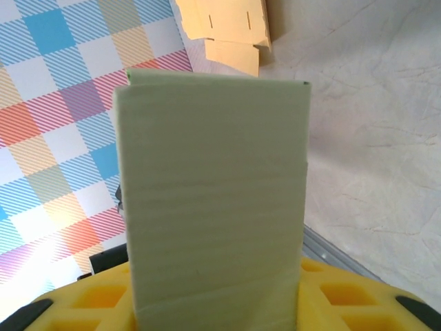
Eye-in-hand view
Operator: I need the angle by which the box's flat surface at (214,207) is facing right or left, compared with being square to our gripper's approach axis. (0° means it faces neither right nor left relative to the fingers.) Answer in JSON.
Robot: {"direction": "right", "degrees": 16}
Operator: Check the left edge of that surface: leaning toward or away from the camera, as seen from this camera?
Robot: toward
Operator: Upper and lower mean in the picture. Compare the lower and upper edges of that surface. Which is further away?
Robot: the lower edge
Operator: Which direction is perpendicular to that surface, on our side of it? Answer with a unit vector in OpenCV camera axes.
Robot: (0.27, 0.17, -0.95)
